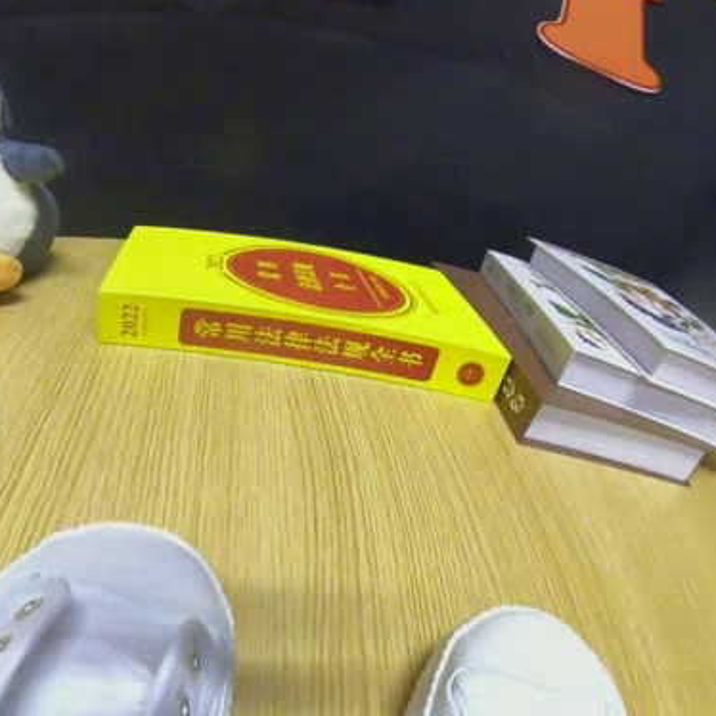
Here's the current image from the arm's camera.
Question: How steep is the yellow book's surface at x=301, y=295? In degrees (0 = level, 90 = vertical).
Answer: 0°

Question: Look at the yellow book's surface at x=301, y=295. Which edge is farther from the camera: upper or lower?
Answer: the upper edge

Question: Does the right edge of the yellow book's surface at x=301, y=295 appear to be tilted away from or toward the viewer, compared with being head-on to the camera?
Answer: away from the viewer

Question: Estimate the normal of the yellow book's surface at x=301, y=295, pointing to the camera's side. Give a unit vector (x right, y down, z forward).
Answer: x=0.25, y=-0.86, z=-0.45

